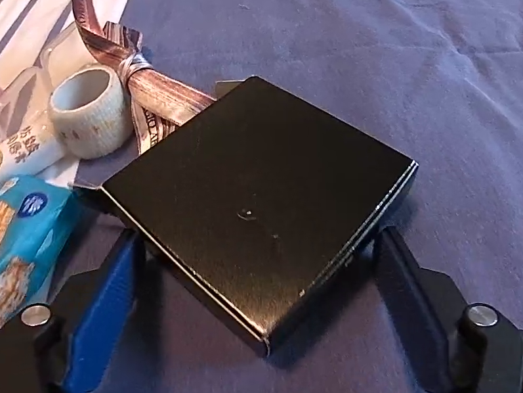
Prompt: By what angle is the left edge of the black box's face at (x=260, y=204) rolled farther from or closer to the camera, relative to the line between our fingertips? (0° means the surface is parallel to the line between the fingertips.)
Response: 4 deg farther from the camera

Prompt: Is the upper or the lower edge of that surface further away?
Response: the upper edge

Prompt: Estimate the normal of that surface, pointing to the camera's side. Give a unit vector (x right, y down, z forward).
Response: (-0.06, -0.54, -0.84)

